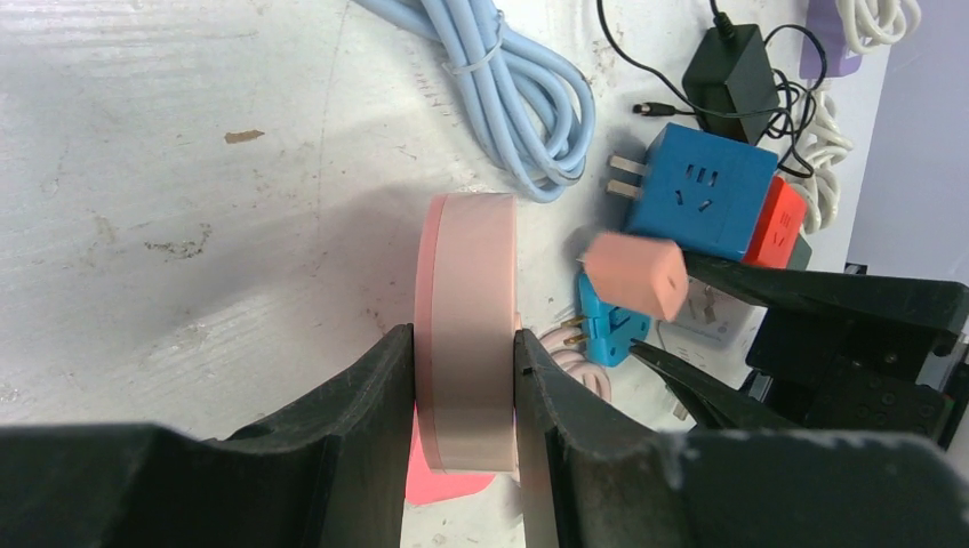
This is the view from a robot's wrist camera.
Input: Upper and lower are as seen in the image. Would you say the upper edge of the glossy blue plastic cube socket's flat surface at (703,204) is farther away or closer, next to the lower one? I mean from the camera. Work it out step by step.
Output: Normal (right, down, forward): x=-0.06, y=-0.13, z=-0.99
Result: Farther away
